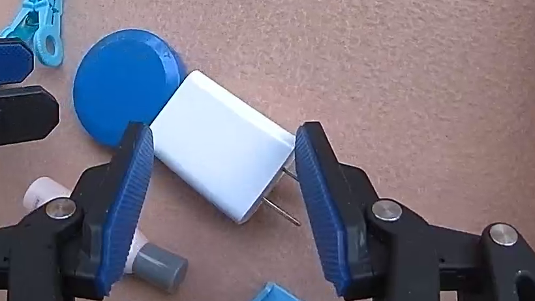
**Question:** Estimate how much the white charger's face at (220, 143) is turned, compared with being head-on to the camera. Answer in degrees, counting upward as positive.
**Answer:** 5

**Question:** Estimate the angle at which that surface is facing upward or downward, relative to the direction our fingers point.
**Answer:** Up by 36 degrees.

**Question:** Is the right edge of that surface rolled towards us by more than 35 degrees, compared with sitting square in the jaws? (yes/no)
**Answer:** No.

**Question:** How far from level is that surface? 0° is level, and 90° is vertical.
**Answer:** 3 degrees.

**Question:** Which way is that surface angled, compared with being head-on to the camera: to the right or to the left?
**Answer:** Left.

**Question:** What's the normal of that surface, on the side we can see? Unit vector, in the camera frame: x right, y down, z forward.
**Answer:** x=-0.19, y=-0.06, z=-0.98

